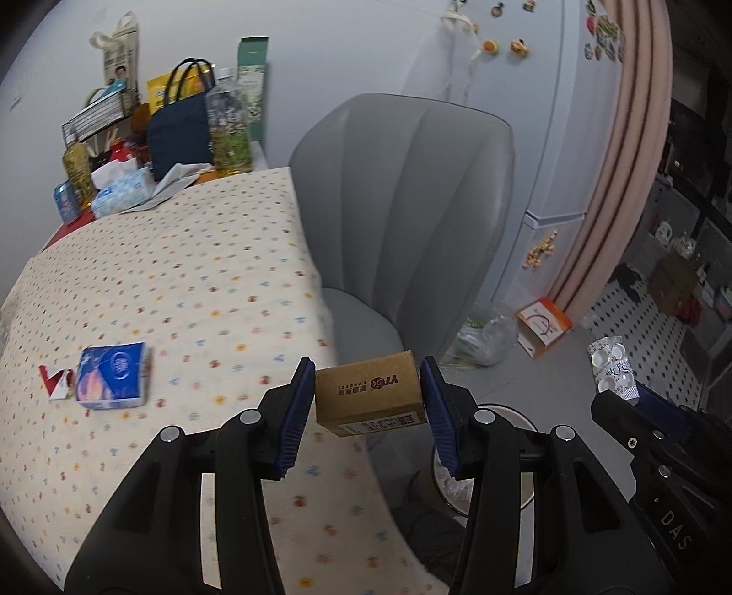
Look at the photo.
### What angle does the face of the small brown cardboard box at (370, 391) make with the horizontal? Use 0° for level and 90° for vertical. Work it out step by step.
Normal (right, down, forward): x=-0.29, y=-0.53, z=-0.79
Up: x=0.04, y=-0.71, z=-0.70
Result: 23°

